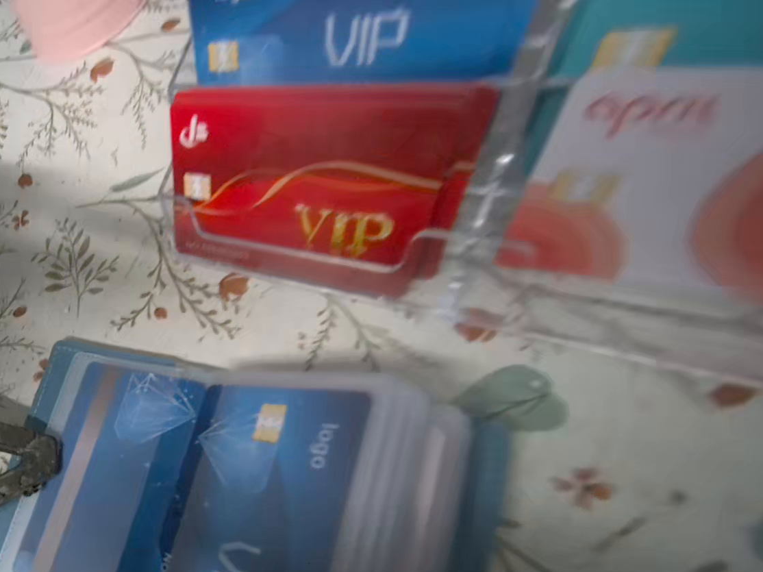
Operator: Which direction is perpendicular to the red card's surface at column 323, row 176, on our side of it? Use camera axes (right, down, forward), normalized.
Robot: [-0.23, 0.50, -0.84]
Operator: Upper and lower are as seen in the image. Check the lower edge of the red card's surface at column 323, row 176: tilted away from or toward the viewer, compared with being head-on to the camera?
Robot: away
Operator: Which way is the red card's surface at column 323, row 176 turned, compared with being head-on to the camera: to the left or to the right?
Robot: left
